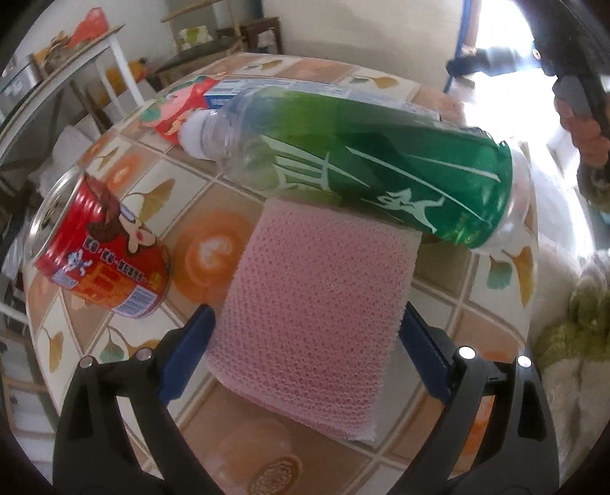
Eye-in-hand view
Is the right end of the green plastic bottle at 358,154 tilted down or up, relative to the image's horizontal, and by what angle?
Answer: down by 14°
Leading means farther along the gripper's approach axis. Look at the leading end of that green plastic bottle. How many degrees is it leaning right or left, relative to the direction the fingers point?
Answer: left by 69°
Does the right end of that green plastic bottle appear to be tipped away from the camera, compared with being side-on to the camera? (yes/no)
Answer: no
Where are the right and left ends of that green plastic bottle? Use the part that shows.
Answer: 525,217 and 180,130
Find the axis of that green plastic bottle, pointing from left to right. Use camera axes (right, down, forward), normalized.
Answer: x=0.91, y=0.32, z=-0.27
